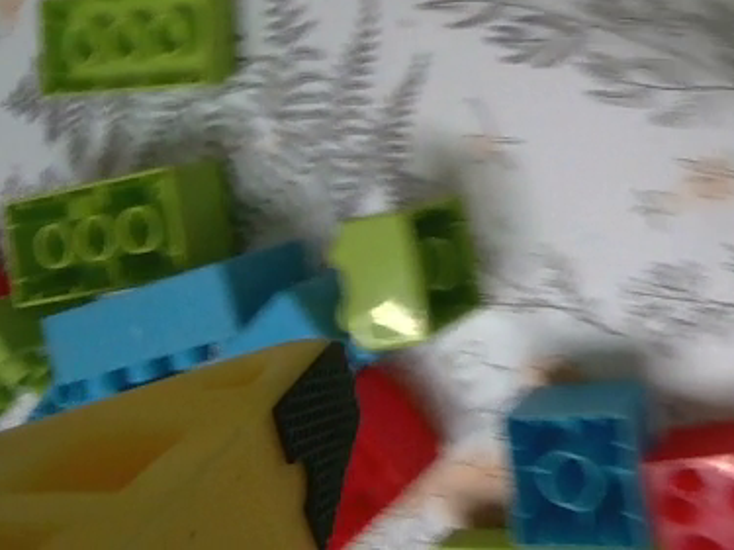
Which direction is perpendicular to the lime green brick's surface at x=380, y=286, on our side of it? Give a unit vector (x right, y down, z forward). [-0.55, 0.19, -0.81]
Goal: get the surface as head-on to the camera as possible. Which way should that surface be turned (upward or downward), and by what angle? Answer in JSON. {"turn": "up", "degrees": 14}
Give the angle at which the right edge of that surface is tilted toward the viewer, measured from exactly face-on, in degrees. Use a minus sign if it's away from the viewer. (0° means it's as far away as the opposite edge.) 33
